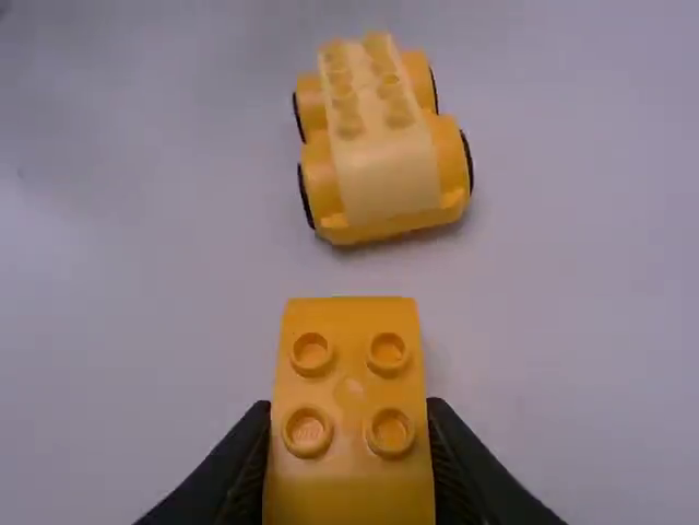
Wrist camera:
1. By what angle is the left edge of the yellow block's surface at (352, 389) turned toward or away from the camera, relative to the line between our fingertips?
0 degrees.
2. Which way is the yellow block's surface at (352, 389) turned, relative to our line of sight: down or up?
Up.
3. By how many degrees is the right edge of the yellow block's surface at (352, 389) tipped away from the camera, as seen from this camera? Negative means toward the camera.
-1
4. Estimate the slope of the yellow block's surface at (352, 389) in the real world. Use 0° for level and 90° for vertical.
8 degrees.
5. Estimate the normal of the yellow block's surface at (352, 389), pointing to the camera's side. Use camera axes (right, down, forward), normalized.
x=-0.02, y=-0.58, z=-0.81
